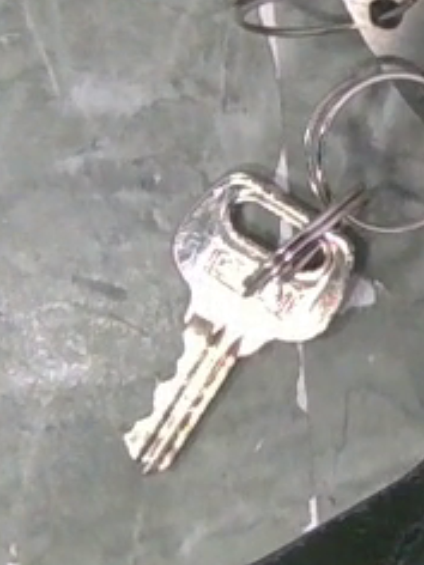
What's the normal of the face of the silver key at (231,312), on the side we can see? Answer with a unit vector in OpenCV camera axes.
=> [-0.34, 0.35, -0.87]
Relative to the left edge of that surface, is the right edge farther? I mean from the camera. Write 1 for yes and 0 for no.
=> 0
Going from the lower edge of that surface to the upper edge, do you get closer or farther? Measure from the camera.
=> closer
